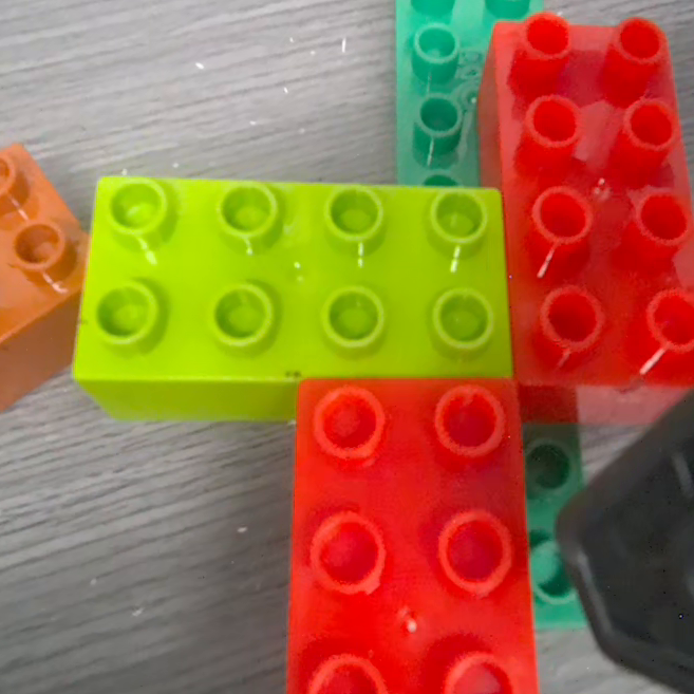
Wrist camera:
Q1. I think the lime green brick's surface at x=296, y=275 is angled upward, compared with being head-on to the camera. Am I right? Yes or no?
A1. yes

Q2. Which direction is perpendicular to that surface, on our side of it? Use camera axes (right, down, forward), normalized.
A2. x=-0.04, y=-0.38, z=-0.92

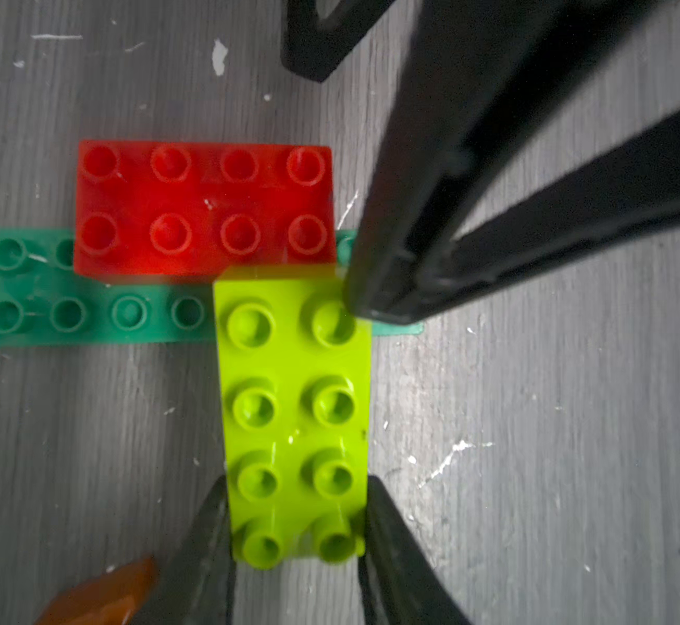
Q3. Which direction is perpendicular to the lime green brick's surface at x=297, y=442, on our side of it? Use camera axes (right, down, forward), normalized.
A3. x=0.15, y=0.14, z=-0.98

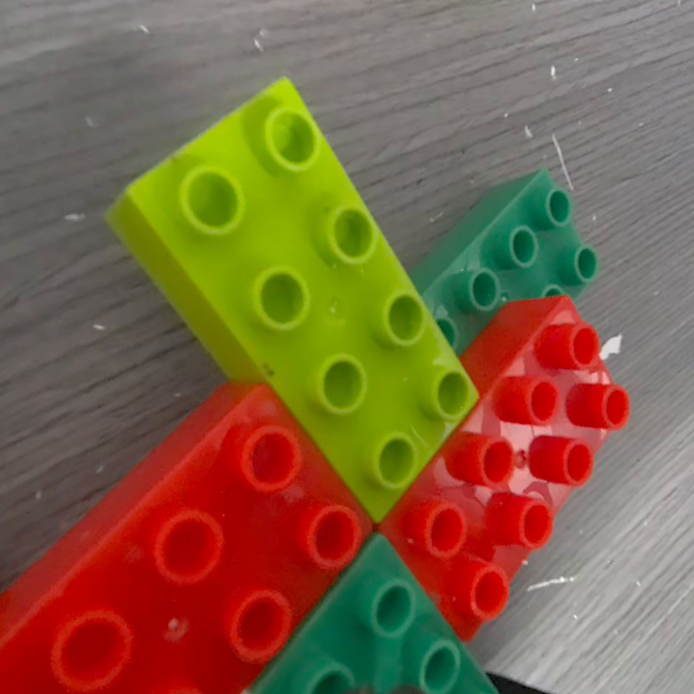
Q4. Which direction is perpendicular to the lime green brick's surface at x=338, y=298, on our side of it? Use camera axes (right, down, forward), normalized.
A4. x=0.46, y=0.01, z=-0.89

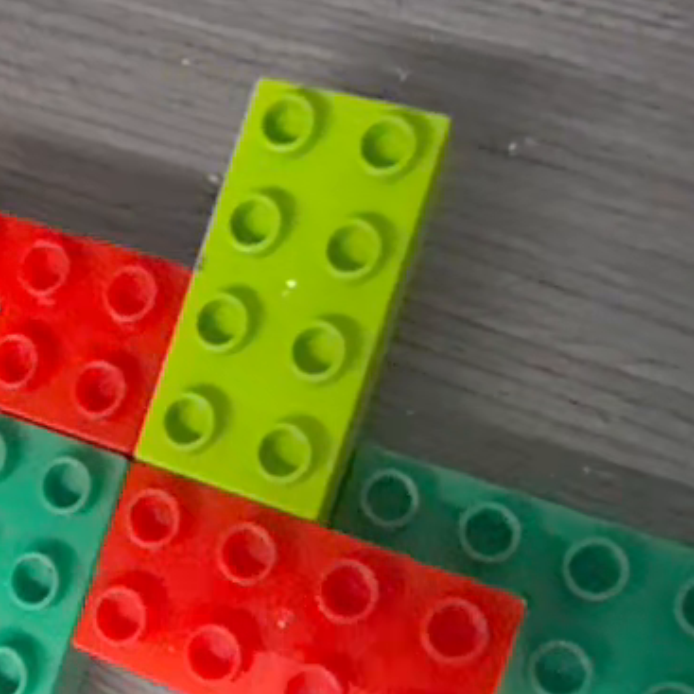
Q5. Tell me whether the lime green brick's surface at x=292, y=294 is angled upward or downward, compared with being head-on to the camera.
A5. upward

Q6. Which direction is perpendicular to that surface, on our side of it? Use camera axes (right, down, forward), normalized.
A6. x=0.04, y=-0.18, z=-0.98

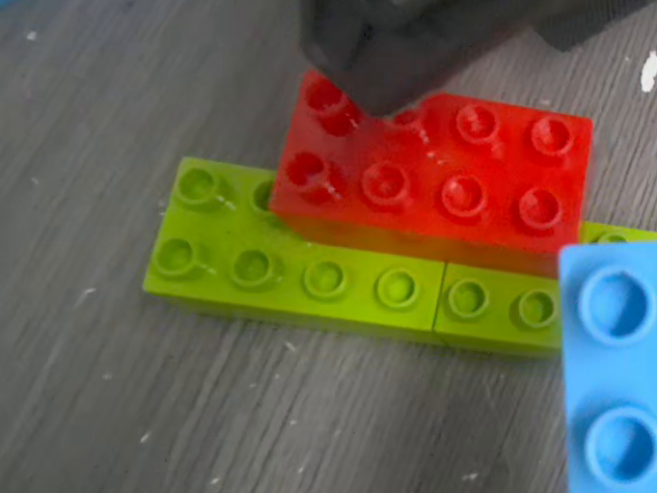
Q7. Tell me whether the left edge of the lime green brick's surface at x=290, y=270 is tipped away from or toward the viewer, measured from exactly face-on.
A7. away from the viewer

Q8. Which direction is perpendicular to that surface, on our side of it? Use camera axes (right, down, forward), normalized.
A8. x=-0.34, y=-0.26, z=-0.90

